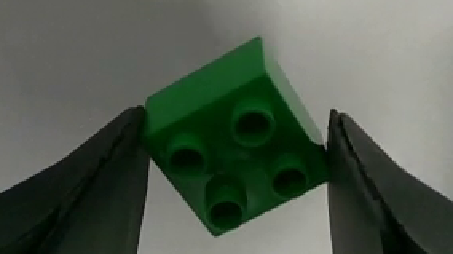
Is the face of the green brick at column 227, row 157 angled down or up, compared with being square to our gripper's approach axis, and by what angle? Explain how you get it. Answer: Normal (right, down, forward): (0.03, 0.52, -0.85)
Fingers: (0.04, -0.84, 0.54)
Result: 26 deg up
